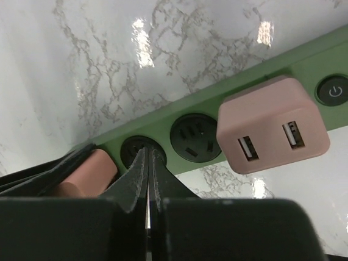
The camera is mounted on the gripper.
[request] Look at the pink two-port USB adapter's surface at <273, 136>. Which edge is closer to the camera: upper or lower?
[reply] upper
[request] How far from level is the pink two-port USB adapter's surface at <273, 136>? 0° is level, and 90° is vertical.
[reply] 2°
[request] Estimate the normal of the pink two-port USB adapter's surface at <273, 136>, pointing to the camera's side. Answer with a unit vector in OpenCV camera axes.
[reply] [-0.25, 0.44, -0.86]
